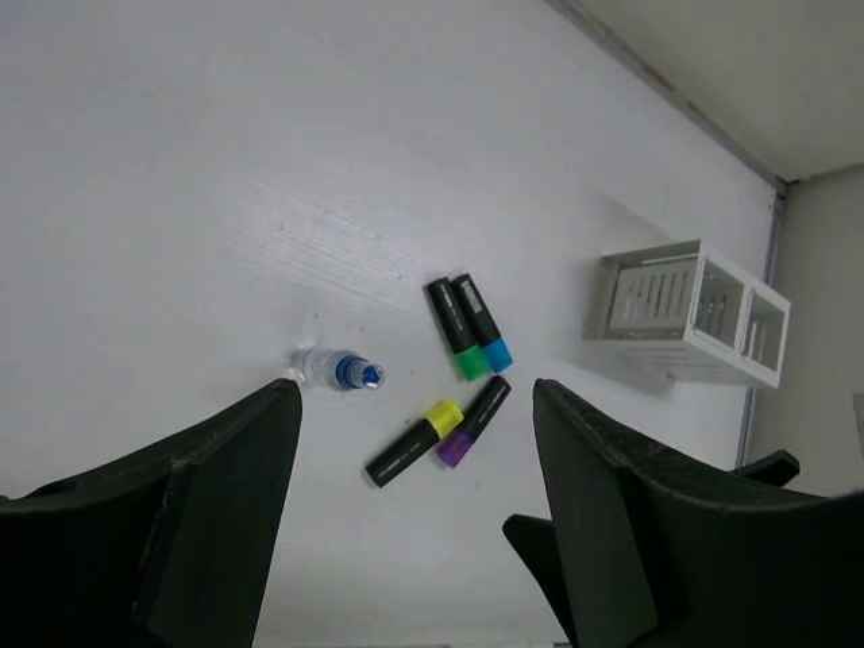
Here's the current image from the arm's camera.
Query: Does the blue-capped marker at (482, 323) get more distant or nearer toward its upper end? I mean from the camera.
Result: nearer
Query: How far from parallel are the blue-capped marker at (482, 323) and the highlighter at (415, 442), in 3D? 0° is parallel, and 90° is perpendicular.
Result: 88°
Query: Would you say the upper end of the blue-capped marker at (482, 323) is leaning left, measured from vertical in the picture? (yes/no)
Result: yes
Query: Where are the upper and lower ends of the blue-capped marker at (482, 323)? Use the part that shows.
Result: (458, 277) and (505, 370)
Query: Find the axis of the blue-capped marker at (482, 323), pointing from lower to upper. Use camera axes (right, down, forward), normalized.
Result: (-0.45, -0.87, -0.21)
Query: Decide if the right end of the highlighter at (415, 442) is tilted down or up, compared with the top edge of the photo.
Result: up
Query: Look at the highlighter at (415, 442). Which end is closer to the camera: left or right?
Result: left
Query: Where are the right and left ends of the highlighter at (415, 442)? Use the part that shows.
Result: (458, 407) and (372, 478)
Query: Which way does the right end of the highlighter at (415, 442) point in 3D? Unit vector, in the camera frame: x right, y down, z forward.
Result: (0.74, -0.53, 0.42)
